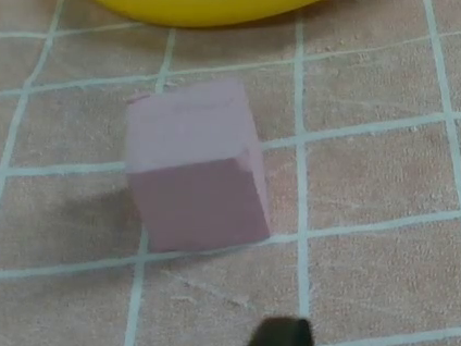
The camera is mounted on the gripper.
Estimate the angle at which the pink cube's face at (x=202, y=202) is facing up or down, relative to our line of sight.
45° down
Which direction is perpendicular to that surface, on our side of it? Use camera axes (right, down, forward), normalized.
[-0.02, 0.68, -0.73]
